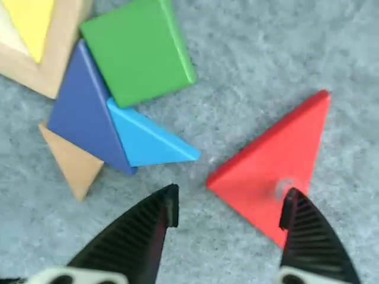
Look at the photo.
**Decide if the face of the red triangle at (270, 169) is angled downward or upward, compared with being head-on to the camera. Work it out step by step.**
Normal (right, down, forward): (-0.08, 0.51, -0.86)
Result: downward

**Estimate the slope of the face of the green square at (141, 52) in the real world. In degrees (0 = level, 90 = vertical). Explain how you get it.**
Normal (right, down, forward): (-0.13, 0.46, -0.88)
Up: (-0.13, 0.47, -0.87)
Result: 1 degree

